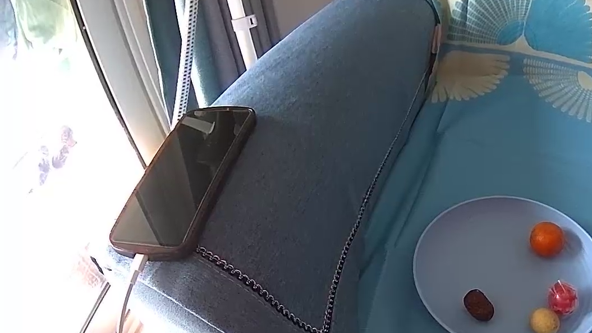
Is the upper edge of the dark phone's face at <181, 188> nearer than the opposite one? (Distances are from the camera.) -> No.
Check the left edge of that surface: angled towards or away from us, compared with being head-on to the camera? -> Away.
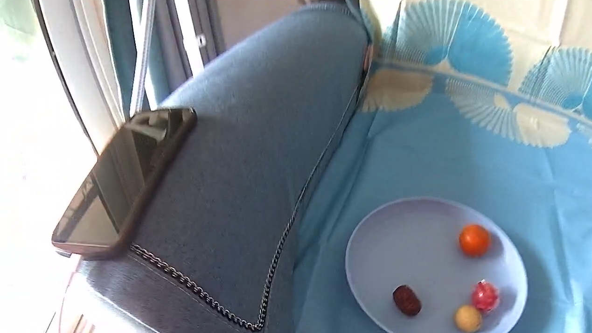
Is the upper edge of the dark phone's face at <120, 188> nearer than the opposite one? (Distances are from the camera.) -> No.
